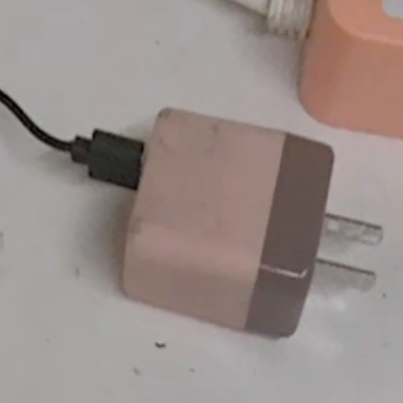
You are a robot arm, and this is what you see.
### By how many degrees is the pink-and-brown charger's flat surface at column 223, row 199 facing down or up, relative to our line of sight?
Up by 35°.

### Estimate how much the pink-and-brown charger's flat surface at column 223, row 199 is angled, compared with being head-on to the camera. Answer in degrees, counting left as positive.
-6

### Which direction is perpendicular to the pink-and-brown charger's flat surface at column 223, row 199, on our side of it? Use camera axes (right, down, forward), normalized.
x=0.07, y=-0.57, z=-0.82

